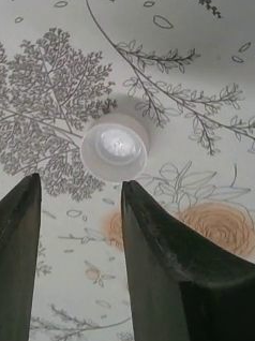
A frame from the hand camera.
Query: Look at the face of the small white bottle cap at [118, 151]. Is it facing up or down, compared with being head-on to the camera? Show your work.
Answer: Normal (right, down, forward): (-0.19, 0.48, -0.86)
Result: Down
